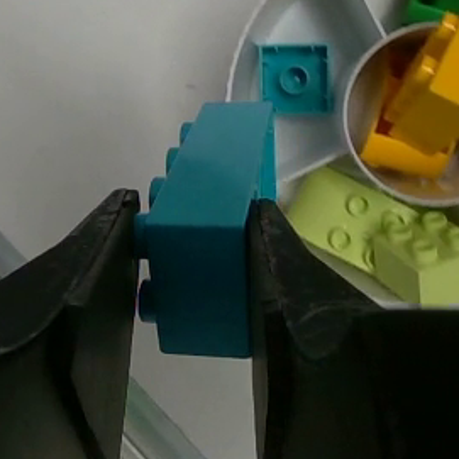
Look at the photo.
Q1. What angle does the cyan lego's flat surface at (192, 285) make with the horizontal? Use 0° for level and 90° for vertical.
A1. 24 degrees

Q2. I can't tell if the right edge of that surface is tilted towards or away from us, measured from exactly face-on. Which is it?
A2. towards us

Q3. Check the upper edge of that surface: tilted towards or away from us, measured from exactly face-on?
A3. towards us

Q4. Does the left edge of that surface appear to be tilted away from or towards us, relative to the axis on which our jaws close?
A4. away from us

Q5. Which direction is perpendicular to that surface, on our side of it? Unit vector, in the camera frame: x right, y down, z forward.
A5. [-0.19, 0.55, -0.81]

